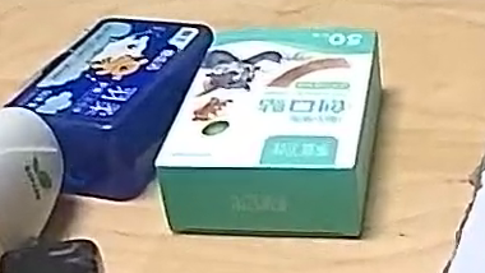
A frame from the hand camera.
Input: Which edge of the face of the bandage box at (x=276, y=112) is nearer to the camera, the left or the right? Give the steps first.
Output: Normal (right, down, forward): [-0.13, -0.83, -0.55]
Result: The right edge.
